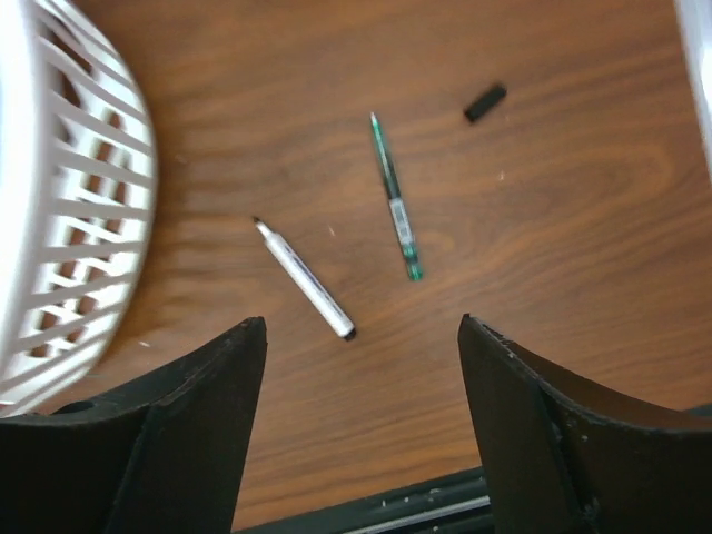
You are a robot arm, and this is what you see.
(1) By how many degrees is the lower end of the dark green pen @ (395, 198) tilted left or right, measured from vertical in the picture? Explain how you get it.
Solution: Ends: lower (416, 280); upper (372, 112)
Result: Right by 15°
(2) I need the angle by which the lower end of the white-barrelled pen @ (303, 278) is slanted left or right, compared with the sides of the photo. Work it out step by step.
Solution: Ends: lower (352, 338); upper (254, 216)
Result: Right by 39°
